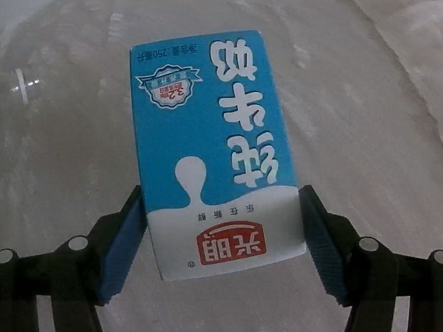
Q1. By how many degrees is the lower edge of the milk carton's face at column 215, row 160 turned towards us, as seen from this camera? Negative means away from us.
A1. 8

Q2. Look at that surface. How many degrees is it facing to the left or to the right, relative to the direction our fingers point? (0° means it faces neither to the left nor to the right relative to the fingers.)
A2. 3 degrees to the right

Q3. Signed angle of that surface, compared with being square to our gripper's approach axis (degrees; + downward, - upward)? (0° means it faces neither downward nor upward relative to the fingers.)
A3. -31

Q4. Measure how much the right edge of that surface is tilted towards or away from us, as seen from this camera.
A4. 1 degree away from us

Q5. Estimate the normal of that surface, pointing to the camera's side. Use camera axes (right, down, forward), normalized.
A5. [0.05, -0.11, -0.99]

